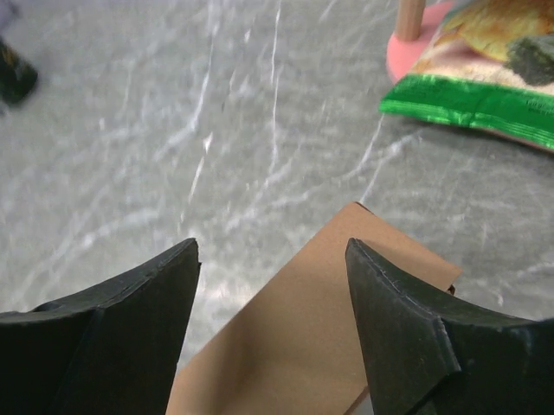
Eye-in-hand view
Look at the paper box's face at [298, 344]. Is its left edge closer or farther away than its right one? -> Farther away.
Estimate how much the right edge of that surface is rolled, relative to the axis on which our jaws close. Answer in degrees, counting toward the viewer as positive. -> 14
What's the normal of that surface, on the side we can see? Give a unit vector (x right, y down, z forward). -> (-0.26, -0.48, -0.84)
